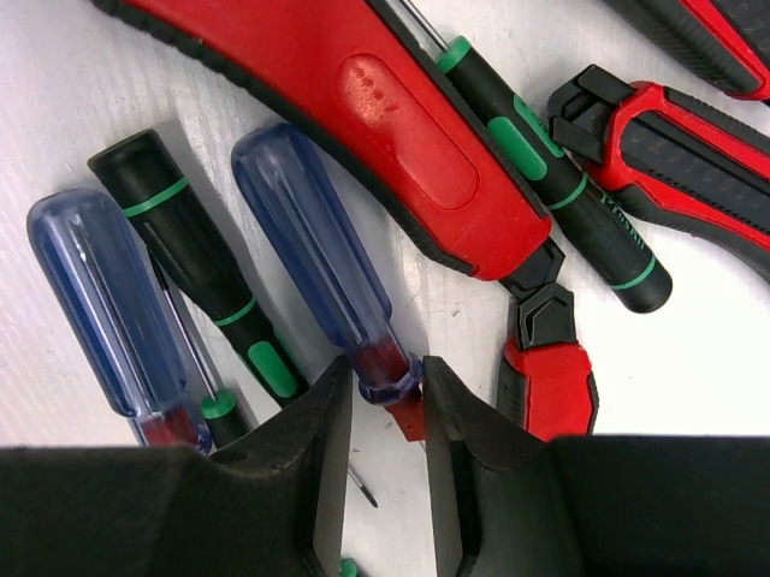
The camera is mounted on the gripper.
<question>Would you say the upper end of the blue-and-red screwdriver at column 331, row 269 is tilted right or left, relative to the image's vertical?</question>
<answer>left</answer>
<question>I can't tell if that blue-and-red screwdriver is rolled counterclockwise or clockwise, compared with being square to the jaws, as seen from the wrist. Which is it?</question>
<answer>counterclockwise</answer>
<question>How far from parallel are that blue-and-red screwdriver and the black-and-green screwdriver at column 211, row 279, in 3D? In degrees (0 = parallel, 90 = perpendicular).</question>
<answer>6 degrees</answer>
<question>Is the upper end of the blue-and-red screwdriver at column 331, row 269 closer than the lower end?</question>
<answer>yes</answer>
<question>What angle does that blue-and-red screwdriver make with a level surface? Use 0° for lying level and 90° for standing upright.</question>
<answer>3 degrees</answer>
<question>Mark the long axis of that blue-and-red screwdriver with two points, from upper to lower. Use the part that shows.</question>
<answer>column 255, row 131 and column 403, row 400</answer>
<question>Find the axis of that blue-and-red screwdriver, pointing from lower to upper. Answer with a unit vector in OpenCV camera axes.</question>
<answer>x=-0.41, y=-0.81, z=-0.42</answer>
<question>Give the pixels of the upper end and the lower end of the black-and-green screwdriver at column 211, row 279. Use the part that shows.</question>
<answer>column 116, row 143 and column 295, row 398</answer>
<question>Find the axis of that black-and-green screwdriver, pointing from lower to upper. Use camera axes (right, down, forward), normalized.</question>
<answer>x=-0.36, y=-0.78, z=-0.51</answer>
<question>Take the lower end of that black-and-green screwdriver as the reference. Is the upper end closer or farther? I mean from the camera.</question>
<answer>closer</answer>
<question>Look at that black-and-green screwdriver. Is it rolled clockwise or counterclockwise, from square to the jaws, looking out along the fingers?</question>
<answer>counterclockwise</answer>
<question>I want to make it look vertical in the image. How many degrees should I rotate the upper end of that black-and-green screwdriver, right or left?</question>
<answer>turn it right by 35 degrees</answer>
